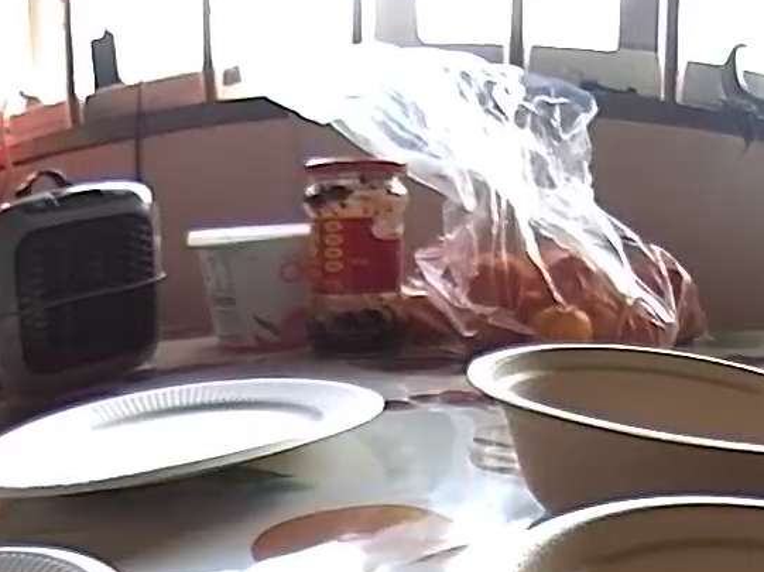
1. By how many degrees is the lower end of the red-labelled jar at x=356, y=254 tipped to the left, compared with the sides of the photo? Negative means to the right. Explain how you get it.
Ends: lower x=353, y=353; upper x=359, y=157
Result: 2
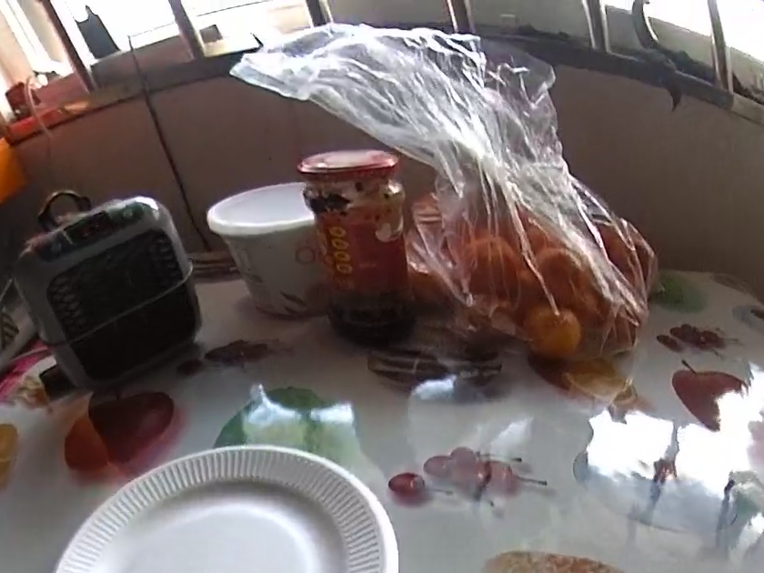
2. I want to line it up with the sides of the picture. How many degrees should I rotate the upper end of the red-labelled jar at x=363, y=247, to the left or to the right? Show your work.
Ends: upper x=346, y=150; lower x=374, y=345
Result: Turn it 8 degrees to the right.
